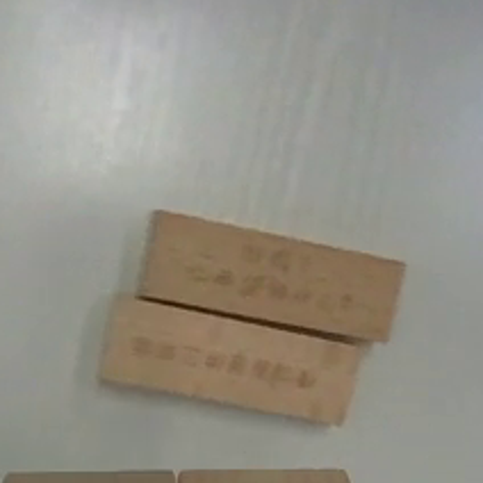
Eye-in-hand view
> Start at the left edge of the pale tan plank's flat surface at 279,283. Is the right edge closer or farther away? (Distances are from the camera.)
Farther away
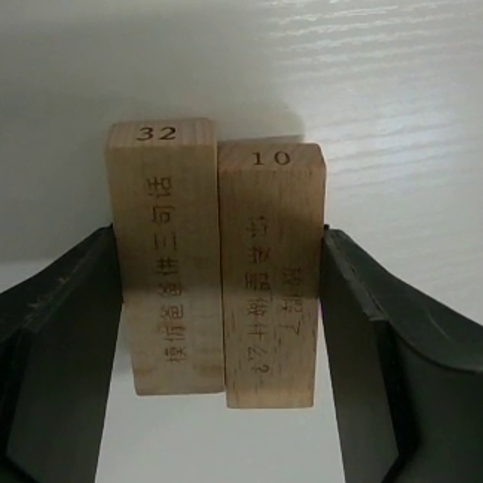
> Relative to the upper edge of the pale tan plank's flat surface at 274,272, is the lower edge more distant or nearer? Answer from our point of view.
More distant
